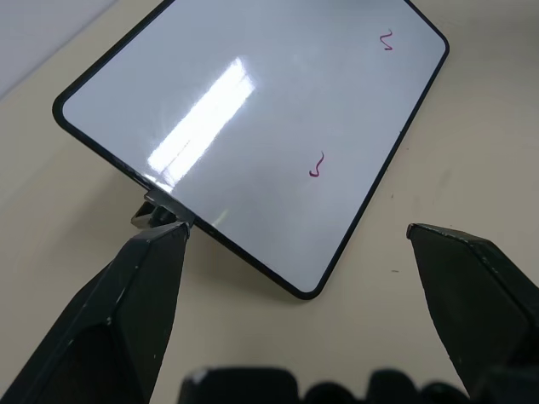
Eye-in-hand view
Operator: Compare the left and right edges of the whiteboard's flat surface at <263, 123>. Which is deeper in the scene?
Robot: right
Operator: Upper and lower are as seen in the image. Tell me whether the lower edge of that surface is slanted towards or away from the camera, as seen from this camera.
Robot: towards
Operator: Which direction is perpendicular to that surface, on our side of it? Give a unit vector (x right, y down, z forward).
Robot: (0.36, -0.17, -0.92)
